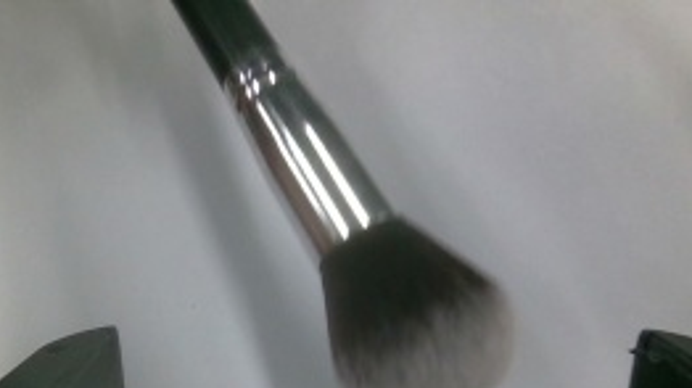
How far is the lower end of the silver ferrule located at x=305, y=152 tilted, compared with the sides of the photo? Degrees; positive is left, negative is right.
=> -33
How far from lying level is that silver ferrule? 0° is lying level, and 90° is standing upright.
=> 0 degrees
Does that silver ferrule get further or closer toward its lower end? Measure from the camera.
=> Closer
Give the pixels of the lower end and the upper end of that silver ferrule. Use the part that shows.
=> x=359, y=237 and x=246, y=61
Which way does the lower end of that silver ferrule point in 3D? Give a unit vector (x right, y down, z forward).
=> (0.50, 0.75, -0.44)
